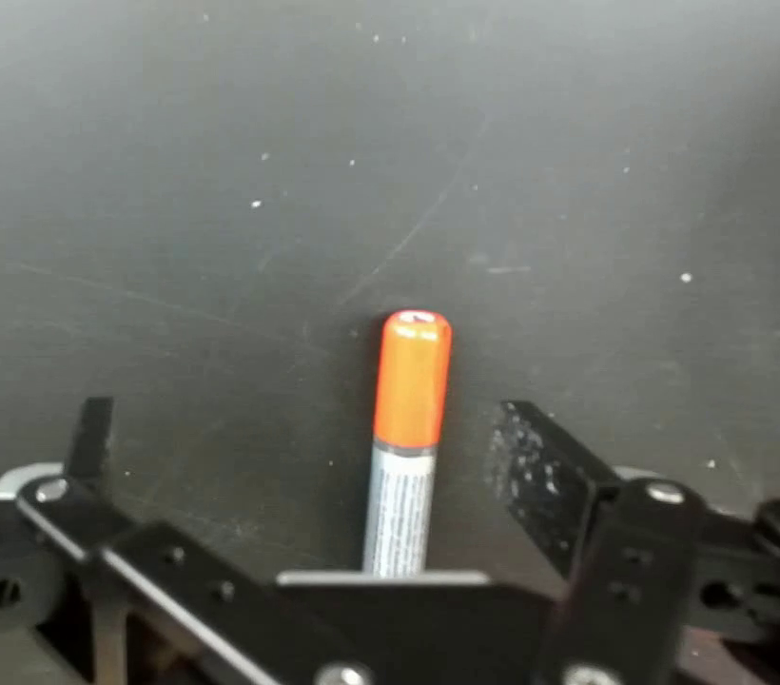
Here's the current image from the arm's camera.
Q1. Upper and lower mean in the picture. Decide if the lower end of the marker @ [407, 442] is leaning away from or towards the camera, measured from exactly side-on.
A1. away

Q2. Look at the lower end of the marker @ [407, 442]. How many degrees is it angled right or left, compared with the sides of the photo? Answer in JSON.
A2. {"direction": "left", "degrees": 6}

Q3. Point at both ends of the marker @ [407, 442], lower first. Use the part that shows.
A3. [392, 579] and [421, 310]

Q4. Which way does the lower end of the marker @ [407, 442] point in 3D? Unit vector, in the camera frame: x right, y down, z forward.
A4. (-0.09, 0.96, 0.25)

